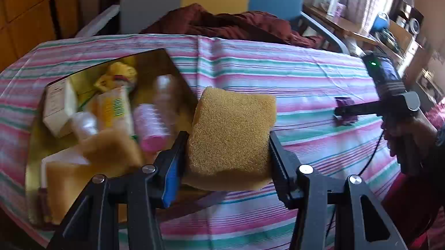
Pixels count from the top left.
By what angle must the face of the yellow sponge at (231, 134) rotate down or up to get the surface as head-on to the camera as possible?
Turn it 28° down.
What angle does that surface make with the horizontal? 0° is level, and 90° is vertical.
9°.
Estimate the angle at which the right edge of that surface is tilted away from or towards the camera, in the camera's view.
5° away from the camera.
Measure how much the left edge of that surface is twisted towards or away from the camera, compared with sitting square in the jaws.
2° towards the camera.
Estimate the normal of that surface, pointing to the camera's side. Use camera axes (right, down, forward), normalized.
(0.04, -0.51, -0.86)
